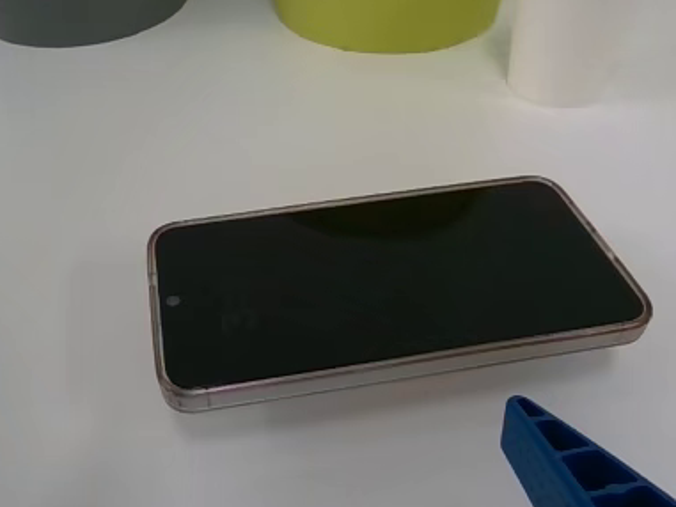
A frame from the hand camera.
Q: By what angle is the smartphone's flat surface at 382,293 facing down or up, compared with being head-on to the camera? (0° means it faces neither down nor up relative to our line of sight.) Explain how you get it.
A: Normal (right, down, forward): x=0.05, y=-0.71, z=-0.70
Result: Up by 43 degrees
